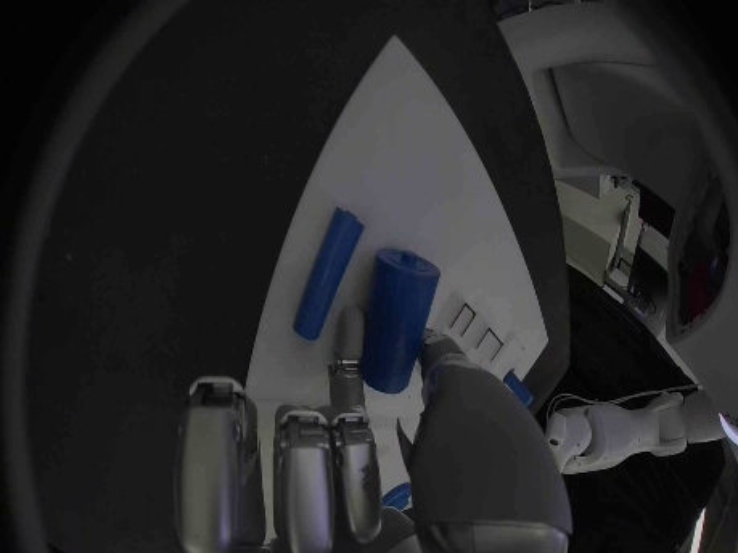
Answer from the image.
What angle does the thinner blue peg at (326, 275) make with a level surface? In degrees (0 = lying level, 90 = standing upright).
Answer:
1 degree
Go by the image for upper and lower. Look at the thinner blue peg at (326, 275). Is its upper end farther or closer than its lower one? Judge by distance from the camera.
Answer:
closer
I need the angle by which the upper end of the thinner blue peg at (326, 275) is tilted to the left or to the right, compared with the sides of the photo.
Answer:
21 degrees right
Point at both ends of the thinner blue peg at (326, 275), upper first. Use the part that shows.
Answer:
(352, 213) and (303, 337)
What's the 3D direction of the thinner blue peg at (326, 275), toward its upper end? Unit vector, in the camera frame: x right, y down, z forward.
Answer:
[0.49, -0.87, -0.11]
